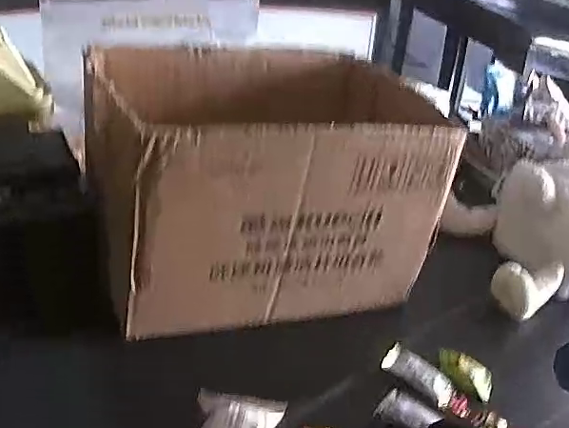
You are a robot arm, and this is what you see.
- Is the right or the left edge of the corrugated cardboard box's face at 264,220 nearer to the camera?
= Left
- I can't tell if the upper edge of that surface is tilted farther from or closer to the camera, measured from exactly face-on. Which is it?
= Closer
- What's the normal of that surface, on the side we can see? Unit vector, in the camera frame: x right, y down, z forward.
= [0.40, 0.56, -0.72]
